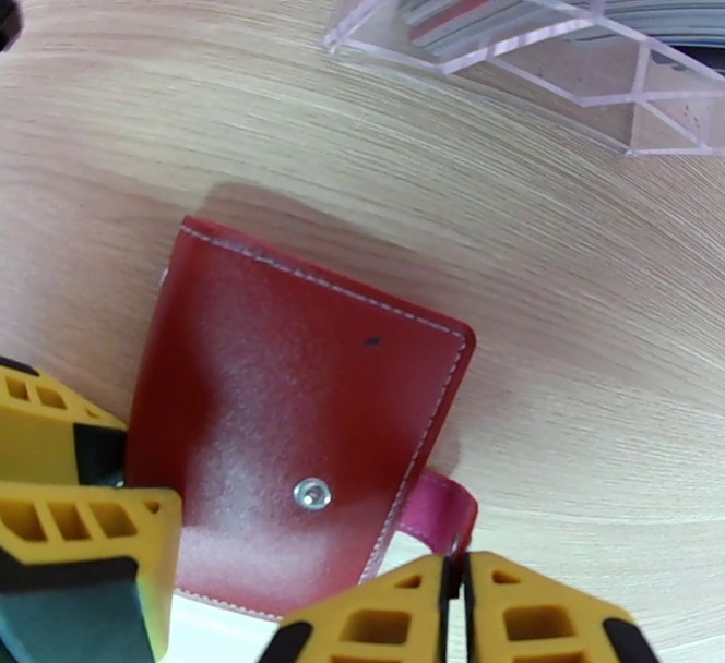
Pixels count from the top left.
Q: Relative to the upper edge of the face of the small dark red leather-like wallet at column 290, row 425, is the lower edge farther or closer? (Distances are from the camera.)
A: Farther.
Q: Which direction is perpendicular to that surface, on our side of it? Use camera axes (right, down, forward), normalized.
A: (0.06, 0.19, -0.98)
